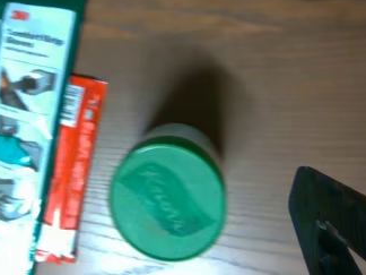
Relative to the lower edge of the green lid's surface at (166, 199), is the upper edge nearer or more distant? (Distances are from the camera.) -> Nearer
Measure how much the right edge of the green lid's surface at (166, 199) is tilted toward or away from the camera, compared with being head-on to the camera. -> 9 degrees toward
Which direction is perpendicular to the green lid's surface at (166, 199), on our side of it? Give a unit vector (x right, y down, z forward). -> (-0.11, 0.16, -0.98)
